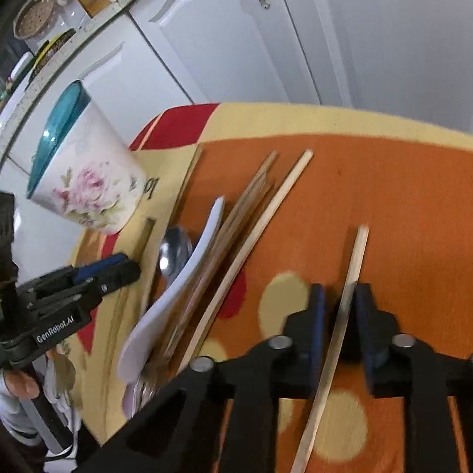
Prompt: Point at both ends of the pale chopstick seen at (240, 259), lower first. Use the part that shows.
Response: (181, 372) and (310, 150)

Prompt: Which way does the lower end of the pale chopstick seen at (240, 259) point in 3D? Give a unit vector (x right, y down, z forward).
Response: [-0.53, 0.85, -0.04]

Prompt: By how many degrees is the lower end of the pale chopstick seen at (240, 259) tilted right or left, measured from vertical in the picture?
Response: 30° left.

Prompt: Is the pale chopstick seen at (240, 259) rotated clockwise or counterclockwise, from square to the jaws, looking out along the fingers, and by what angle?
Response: 32° clockwise.

